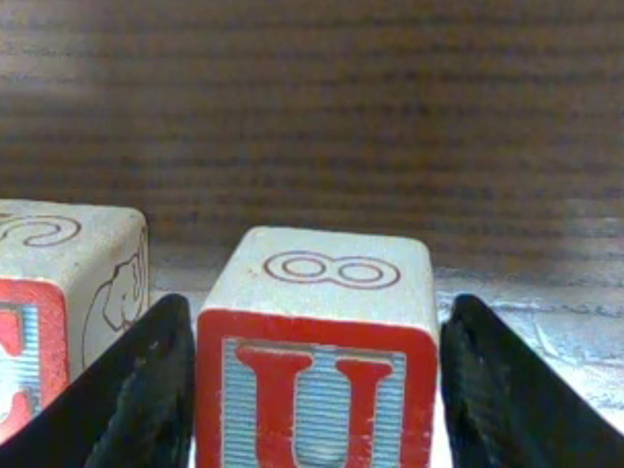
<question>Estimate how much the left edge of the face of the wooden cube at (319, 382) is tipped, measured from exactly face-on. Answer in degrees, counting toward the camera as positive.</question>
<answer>-6</answer>
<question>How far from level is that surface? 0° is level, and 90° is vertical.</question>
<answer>6 deg.</answer>
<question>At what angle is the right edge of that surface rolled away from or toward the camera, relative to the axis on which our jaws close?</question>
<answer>Toward by 6 deg.</answer>
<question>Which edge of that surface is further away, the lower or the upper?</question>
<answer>Lower.</answer>
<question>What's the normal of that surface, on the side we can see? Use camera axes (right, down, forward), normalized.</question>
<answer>[-0.10, 0.24, -0.96]</answer>
